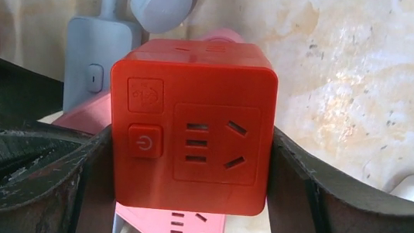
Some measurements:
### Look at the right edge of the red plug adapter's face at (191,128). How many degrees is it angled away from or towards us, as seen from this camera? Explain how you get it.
Normal (right, down, forward): [-0.04, 0.33, -0.94]
Result: towards us by 5°

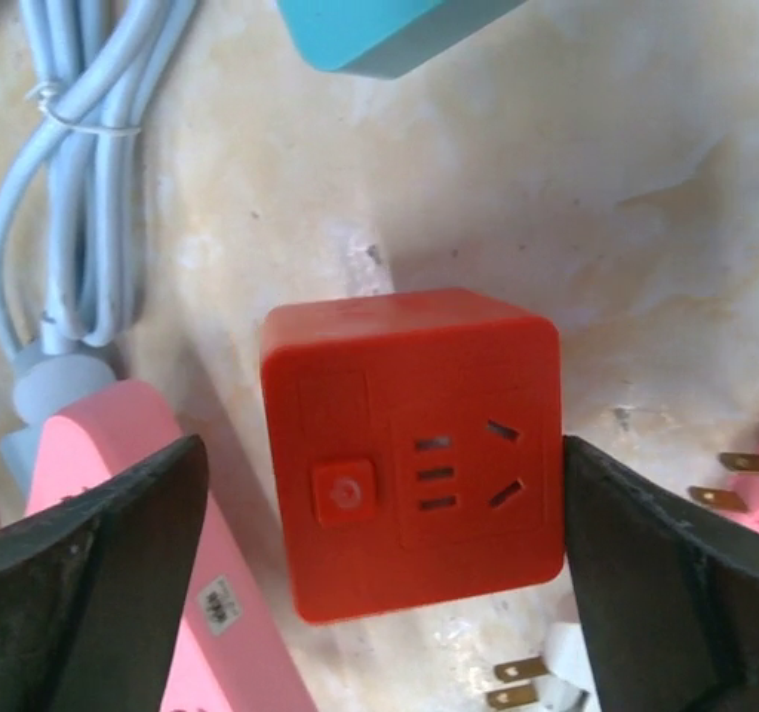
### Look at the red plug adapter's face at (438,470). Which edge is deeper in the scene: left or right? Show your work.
Normal (right, down, forward): [0.17, 0.19, -0.97]
Result: the right edge

